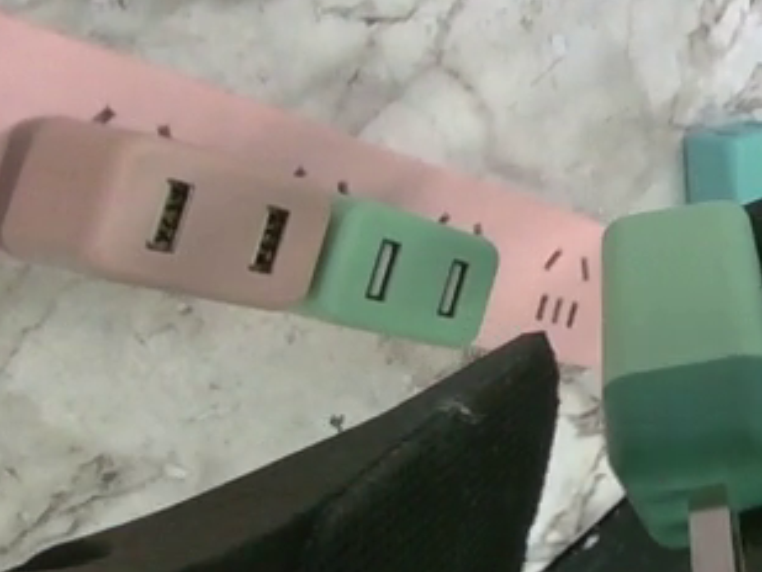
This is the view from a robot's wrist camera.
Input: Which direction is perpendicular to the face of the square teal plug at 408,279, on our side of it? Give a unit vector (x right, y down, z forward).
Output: (0.55, 0.16, -0.82)
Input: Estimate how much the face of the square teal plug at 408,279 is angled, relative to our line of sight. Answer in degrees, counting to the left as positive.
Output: -35
